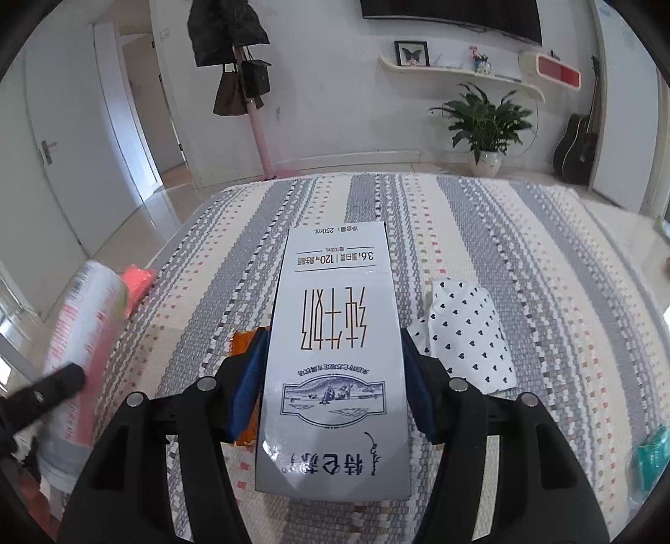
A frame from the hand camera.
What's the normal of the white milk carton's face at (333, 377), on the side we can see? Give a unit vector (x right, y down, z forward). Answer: (-0.12, -0.62, -0.77)
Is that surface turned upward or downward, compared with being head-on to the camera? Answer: Up
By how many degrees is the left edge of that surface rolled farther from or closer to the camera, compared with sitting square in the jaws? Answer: Farther by 7 degrees
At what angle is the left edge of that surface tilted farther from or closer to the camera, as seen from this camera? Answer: Farther by 7 degrees
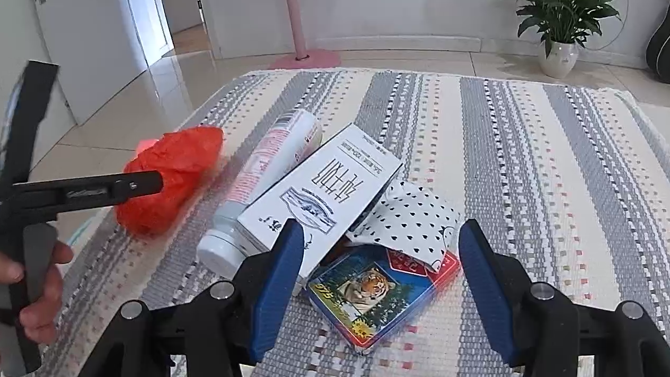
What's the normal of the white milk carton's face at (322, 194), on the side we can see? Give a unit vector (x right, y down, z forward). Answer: (0.33, -0.51, -0.79)
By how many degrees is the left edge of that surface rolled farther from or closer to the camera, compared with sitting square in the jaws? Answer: Closer by 26 degrees
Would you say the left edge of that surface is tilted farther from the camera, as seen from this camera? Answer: No
